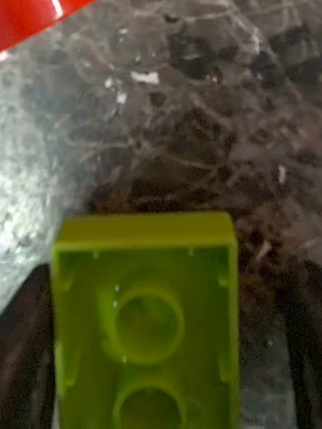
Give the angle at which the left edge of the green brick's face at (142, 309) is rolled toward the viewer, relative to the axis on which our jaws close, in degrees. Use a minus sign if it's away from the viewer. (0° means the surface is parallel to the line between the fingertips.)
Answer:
-1
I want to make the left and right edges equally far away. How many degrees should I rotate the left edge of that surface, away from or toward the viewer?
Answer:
Turn it toward the viewer by 4°
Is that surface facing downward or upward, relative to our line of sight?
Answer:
Downward
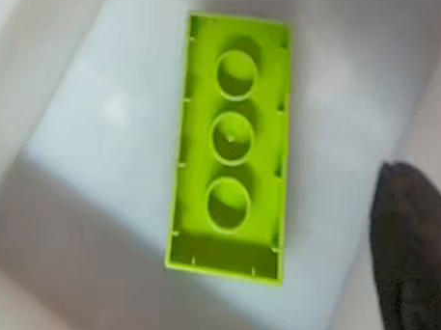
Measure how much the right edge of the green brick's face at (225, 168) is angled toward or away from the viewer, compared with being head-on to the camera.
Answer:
Toward the viewer by 3°
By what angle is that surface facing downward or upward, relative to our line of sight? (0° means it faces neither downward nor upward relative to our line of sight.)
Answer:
Downward by 7°
